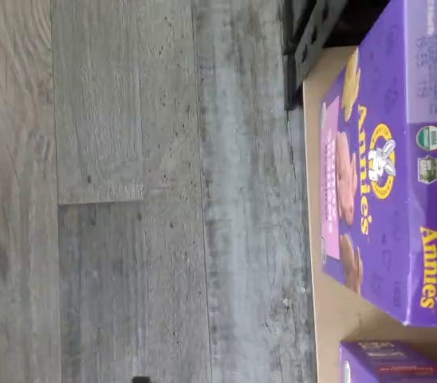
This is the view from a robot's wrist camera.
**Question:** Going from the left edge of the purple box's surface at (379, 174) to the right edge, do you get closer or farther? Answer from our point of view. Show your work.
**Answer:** Normal (right, down, forward): (-1.00, 0.01, 0.01)
Result: closer

